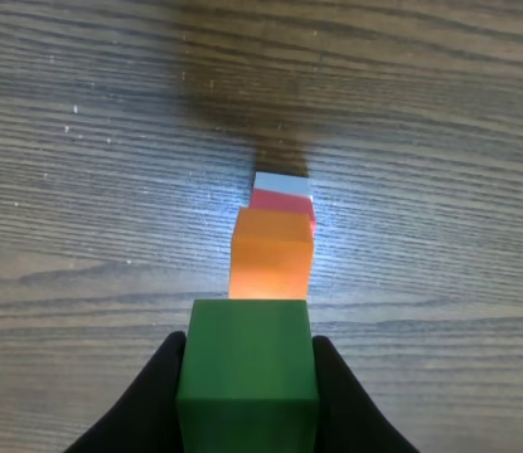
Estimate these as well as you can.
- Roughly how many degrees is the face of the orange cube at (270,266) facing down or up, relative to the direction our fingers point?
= 14 degrees up
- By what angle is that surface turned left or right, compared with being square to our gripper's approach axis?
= 1 degree right
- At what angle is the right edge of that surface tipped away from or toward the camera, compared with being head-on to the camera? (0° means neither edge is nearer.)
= 3 degrees away
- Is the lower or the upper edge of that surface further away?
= lower
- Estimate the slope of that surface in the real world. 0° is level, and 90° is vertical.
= 10 degrees
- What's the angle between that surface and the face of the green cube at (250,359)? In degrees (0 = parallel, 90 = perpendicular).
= 67 degrees
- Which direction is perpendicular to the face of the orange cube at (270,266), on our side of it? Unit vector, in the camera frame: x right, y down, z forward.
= [0.02, 0.23, -0.97]
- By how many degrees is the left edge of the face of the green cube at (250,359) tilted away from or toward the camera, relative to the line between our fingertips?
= 1 degree away
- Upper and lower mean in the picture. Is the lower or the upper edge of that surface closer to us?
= lower
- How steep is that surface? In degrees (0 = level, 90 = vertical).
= 76 degrees
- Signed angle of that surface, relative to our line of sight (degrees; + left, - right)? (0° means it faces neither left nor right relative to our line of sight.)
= 1
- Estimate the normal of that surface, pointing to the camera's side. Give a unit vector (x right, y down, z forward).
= [0.00, -0.80, -0.60]
